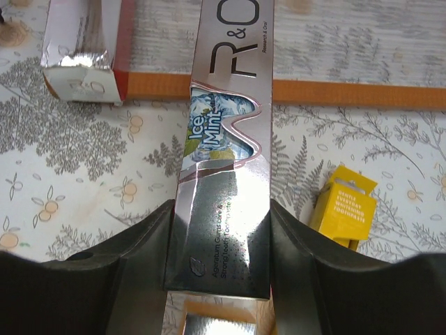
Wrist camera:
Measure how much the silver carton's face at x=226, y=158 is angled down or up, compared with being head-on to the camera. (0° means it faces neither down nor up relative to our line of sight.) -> 22 degrees up
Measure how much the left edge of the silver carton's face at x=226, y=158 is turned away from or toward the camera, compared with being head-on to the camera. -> 0 degrees
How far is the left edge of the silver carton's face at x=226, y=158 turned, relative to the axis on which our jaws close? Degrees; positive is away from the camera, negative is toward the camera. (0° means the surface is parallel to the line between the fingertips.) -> 0
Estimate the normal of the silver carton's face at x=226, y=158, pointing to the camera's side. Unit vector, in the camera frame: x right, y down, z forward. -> x=-0.01, y=-0.34, z=-0.94
